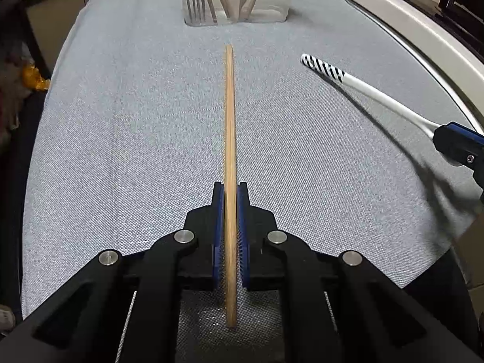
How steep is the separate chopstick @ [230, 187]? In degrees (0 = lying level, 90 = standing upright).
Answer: 7 deg
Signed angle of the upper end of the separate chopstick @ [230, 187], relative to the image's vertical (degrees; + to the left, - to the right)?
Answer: 1
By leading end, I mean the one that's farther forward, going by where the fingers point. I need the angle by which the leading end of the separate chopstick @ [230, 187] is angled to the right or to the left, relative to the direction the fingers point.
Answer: 0 deg
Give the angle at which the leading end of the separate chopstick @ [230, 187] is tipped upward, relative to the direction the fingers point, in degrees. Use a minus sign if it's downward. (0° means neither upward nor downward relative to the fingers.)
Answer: 27
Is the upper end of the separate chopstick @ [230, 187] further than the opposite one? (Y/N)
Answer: Y
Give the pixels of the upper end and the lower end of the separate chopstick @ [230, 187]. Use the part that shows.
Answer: [229, 44] and [232, 327]
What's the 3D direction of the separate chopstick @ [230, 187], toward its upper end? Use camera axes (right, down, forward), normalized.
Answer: (-0.04, -0.82, 0.57)
